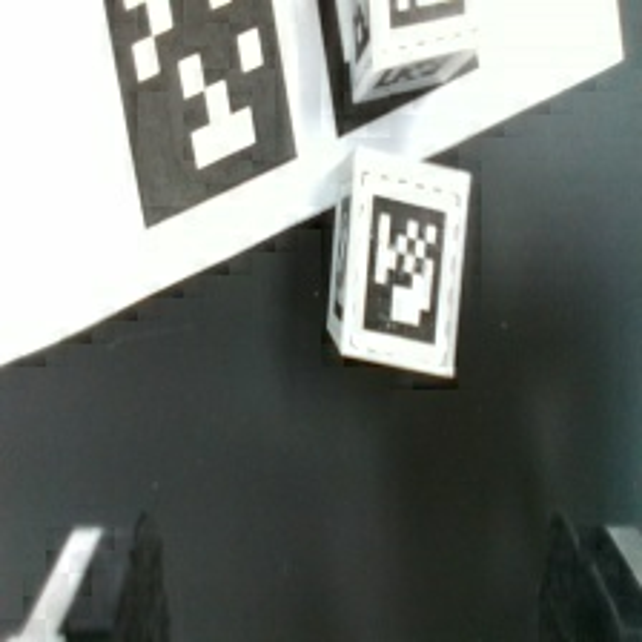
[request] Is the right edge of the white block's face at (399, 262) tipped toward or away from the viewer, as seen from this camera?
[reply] away
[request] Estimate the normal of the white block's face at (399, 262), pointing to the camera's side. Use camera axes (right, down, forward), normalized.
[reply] [0.10, 0.09, -0.99]
